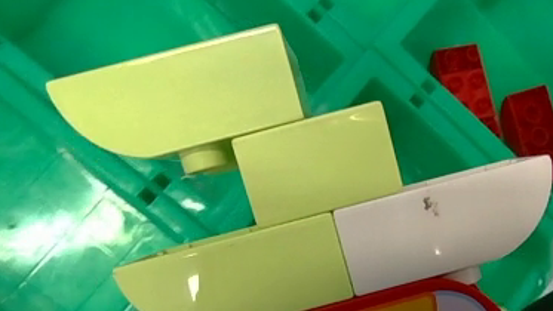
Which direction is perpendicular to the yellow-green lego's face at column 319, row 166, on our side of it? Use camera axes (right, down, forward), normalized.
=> x=-0.12, y=-0.01, z=-0.99
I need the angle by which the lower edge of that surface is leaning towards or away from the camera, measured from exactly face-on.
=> 0 deg
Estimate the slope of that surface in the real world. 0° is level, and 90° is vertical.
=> 17 deg
